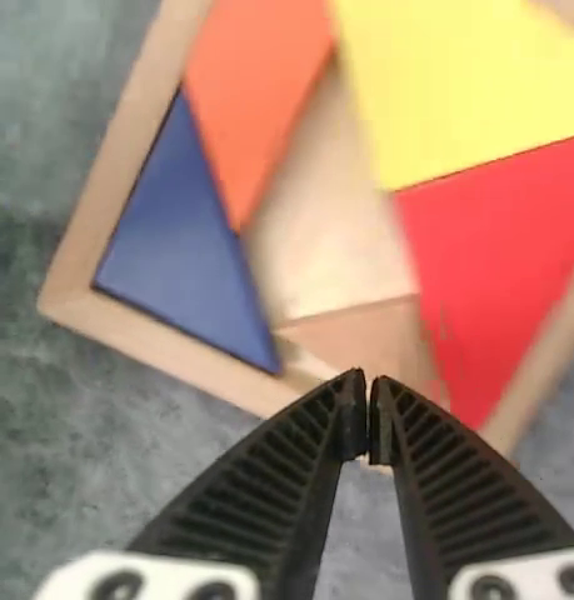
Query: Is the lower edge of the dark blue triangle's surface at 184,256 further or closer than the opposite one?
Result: Further
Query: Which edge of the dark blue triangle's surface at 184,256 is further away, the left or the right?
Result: The left edge
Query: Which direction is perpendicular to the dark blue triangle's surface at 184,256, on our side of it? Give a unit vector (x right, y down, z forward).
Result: x=-0.15, y=0.23, z=-0.96
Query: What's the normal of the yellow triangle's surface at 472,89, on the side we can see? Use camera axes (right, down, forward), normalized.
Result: x=-0.16, y=0.21, z=-0.97
